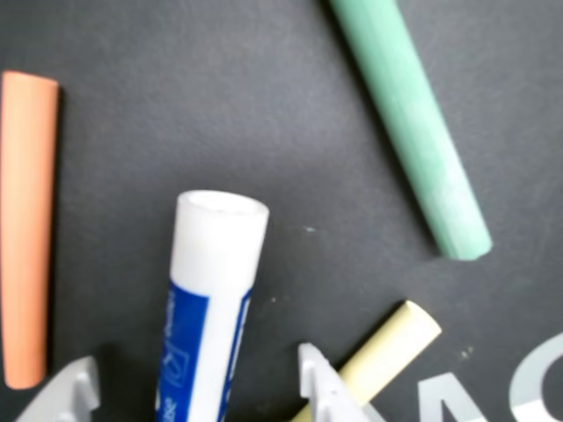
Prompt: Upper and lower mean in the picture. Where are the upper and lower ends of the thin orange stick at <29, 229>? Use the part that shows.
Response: <37, 76> and <27, 388>

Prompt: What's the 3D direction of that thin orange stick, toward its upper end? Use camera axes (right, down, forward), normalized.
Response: [0.26, -0.93, -0.25]

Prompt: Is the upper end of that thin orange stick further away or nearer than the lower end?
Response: Nearer.

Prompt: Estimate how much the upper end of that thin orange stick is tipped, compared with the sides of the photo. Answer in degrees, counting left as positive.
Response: -2

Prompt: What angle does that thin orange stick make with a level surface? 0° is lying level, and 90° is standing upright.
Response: 1 deg.

